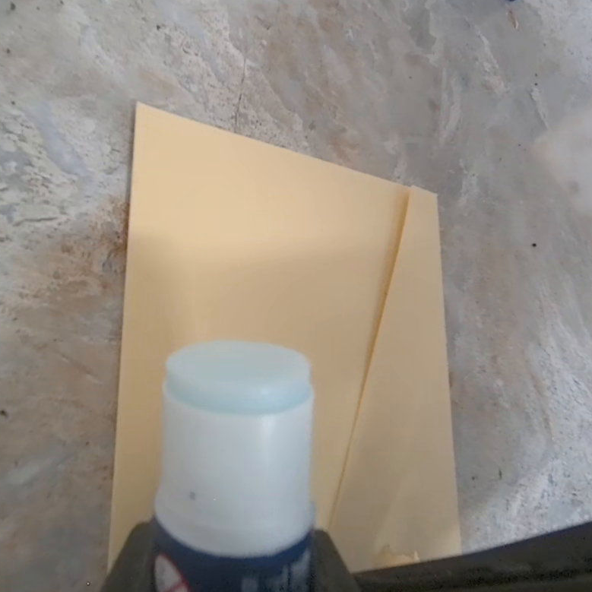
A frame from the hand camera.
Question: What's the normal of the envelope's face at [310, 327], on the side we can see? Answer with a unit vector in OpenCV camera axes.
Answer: [0.62, -0.14, -0.77]

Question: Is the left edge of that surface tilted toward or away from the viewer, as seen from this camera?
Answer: toward

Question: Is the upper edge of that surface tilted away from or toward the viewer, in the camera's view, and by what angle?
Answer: 7 degrees away

